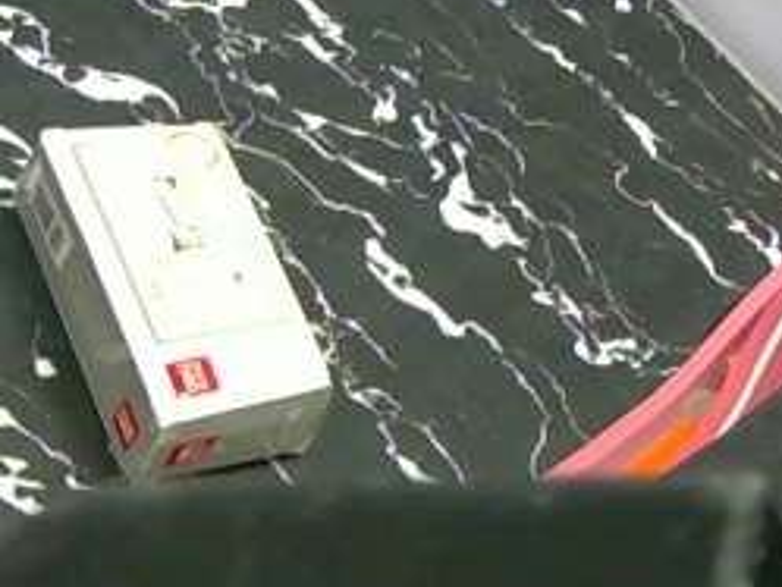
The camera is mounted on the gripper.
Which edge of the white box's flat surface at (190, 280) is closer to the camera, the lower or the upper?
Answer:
lower
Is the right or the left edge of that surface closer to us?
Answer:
left
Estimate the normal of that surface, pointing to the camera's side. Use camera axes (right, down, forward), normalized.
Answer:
x=0.37, y=-0.55, z=-0.75
